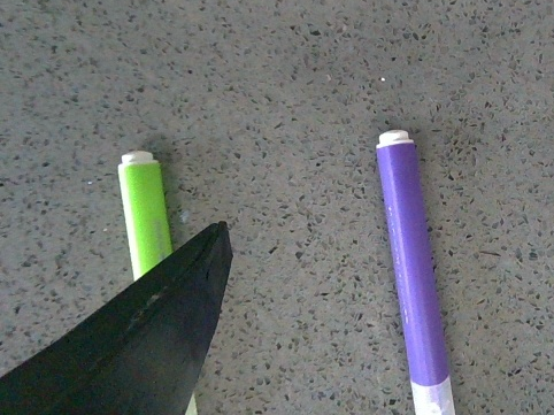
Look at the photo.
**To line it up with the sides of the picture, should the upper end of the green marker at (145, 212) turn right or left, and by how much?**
turn it 8° right

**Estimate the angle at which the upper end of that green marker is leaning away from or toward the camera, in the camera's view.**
2° away

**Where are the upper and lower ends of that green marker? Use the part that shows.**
(137, 151) and (153, 274)

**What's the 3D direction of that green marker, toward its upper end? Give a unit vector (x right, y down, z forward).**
[-0.17, -0.99, 0.00]

